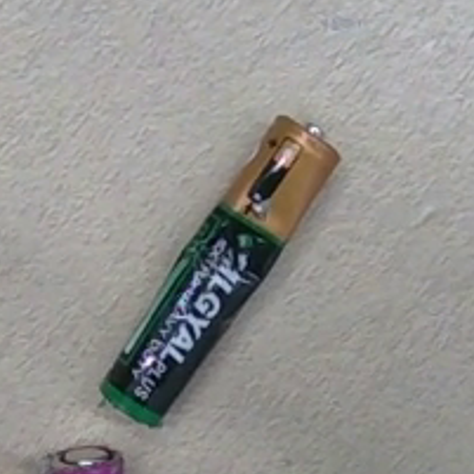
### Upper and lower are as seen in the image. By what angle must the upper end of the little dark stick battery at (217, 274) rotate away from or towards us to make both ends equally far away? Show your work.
Ends: upper (316, 127); lower (125, 413)
Axis, lower to upper (right, down, forward): (0.56, -0.83, 0.05)
Result: 0 deg

